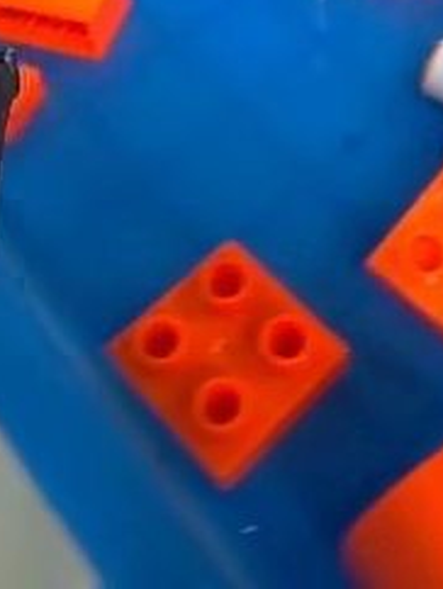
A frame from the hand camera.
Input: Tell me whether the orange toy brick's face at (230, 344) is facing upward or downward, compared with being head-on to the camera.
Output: upward
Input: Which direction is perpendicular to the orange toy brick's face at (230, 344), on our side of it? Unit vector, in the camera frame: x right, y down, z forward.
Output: [-0.10, -0.41, -0.91]
